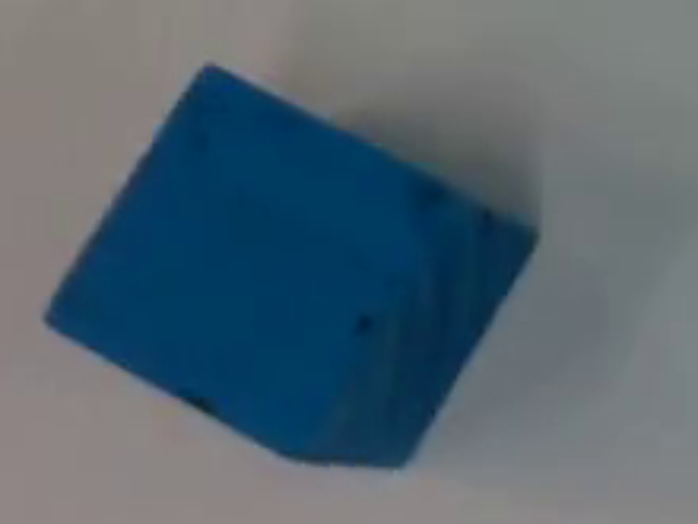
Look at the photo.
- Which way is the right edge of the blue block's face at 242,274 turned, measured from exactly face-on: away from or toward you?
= Toward me
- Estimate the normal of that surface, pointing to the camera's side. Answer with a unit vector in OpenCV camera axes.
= [-0.35, -0.17, -0.92]
